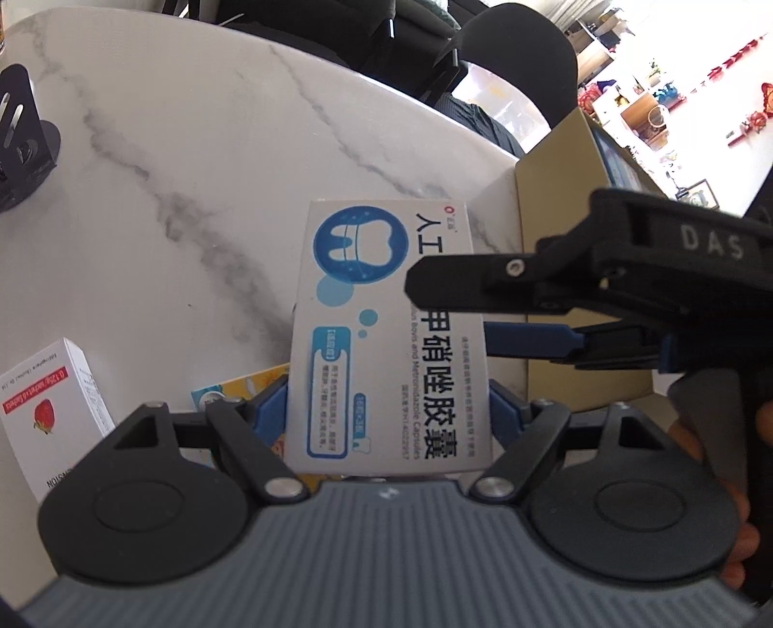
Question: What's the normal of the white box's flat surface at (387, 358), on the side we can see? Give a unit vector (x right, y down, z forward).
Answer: x=0.02, y=-0.37, z=-0.93

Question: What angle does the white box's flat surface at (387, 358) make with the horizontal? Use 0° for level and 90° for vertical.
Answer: 25 degrees.

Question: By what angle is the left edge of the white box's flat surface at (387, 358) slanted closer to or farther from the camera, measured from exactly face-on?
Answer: Closer to the camera by 2 degrees.

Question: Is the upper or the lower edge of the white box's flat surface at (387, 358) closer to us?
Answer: The lower edge.

